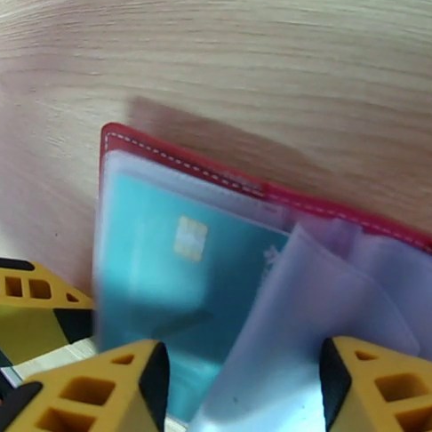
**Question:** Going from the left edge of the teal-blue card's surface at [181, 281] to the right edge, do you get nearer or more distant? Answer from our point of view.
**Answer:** nearer

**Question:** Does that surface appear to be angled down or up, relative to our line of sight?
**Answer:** down

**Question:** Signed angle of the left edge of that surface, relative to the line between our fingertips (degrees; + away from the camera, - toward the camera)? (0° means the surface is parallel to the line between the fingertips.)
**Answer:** 23

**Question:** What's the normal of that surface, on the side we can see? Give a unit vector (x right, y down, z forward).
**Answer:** x=-0.44, y=0.22, z=-0.87

